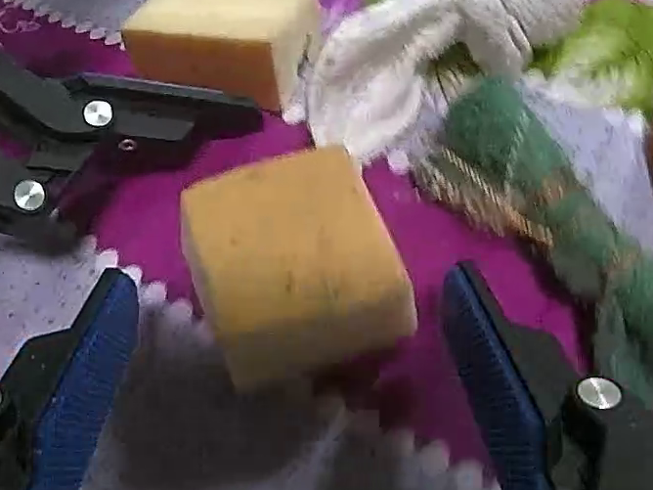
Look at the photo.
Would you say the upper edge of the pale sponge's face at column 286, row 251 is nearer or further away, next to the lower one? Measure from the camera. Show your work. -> Normal (right, down, forward): (-0.07, -0.44, -0.90)
Result: further away
